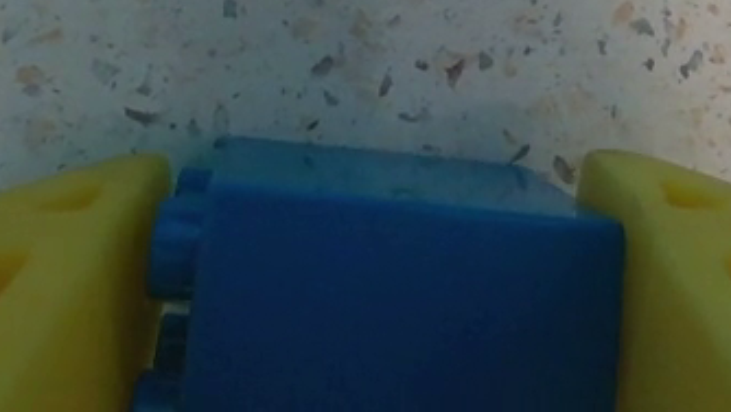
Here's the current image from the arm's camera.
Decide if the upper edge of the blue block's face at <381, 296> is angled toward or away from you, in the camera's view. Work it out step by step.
Normal (right, down, forward): (0.07, 0.30, -0.95)
Result: toward
